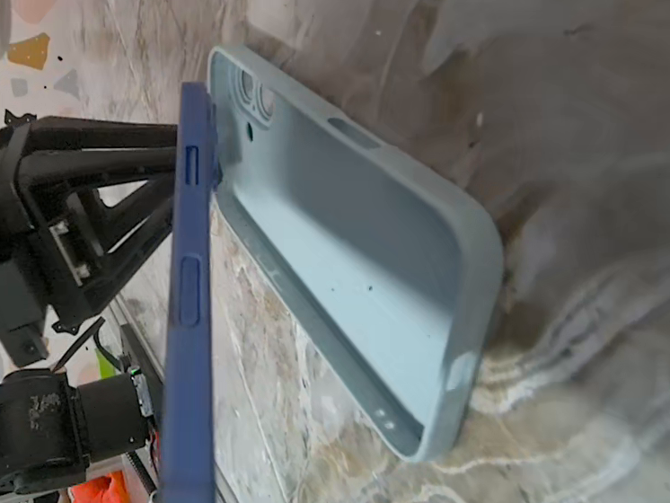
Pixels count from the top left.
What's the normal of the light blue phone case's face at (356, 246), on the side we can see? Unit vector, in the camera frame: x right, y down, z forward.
(-0.85, 0.25, -0.46)
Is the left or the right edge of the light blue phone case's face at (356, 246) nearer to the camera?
The right edge
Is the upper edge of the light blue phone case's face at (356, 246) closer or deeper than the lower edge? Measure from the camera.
Closer
